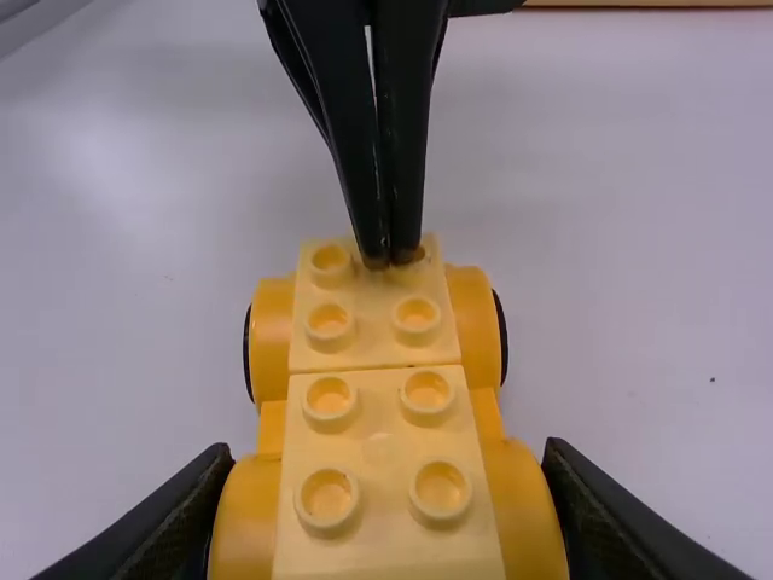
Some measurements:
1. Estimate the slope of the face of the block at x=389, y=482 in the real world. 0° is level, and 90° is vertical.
1 degree
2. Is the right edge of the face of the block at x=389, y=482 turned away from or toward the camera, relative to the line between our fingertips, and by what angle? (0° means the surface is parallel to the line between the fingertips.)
0 degrees
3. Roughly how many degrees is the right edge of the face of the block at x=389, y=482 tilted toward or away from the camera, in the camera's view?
toward the camera by 1 degree
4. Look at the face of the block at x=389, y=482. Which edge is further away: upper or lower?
the upper edge
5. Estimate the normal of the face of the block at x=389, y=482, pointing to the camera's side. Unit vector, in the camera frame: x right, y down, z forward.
x=-0.02, y=-0.68, z=-0.73
